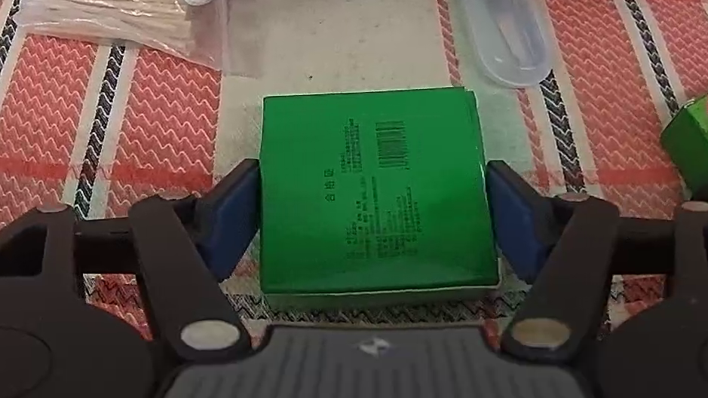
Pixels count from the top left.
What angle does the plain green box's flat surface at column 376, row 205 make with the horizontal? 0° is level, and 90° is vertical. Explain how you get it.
Normal (right, down, forward): [-0.04, -0.38, -0.92]
Up: [0.04, -0.36, -0.93]
Result: 5°

